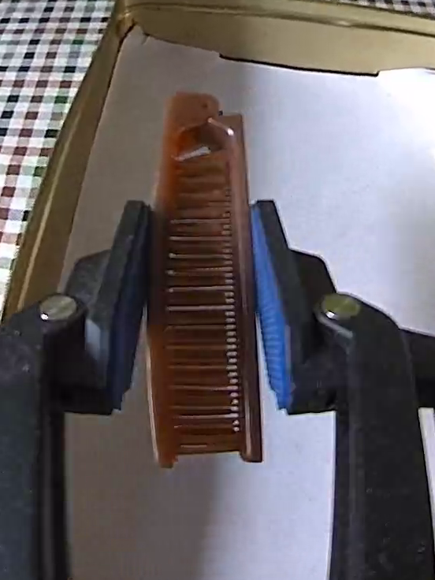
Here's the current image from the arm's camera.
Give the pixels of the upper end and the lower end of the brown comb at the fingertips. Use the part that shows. (199, 93) and (203, 467)
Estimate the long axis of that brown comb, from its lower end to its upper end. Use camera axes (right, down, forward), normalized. [-0.02, -0.96, 0.26]
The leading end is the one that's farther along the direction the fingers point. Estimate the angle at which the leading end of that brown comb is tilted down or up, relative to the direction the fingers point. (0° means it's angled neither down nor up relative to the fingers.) 36° up.
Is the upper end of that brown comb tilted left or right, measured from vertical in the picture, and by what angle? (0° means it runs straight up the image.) 0°.
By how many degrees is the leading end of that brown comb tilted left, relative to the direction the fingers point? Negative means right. 0
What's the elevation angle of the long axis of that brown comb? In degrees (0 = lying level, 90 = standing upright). 6°.
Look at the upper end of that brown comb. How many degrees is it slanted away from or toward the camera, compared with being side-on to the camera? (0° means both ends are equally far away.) 19° away.
